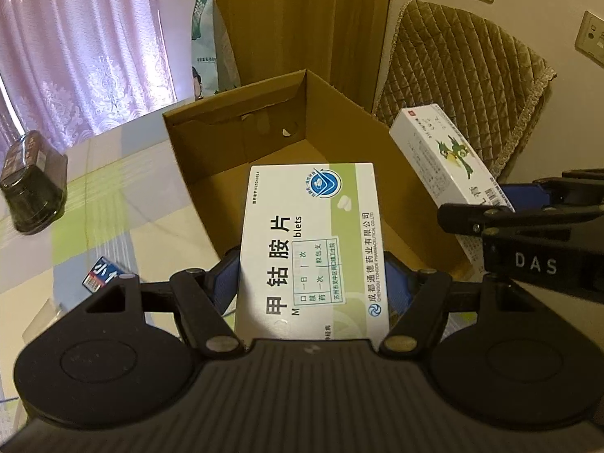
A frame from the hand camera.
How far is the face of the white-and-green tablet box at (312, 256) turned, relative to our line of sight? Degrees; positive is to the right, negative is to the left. -2
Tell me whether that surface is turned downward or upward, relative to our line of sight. Up.
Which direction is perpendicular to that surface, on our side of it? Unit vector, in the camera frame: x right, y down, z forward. (-0.06, -0.42, -0.91)
